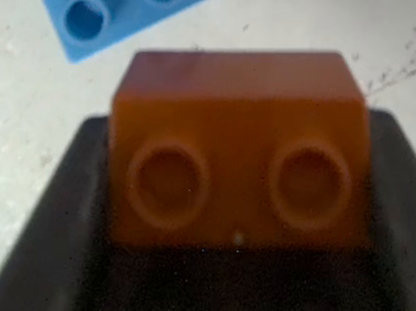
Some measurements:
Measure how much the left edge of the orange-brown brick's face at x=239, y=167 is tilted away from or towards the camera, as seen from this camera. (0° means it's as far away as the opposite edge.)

0 degrees.

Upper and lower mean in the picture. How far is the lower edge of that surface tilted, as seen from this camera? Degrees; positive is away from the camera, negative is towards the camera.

22

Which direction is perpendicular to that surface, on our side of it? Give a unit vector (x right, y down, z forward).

[-0.04, 0.37, -0.93]

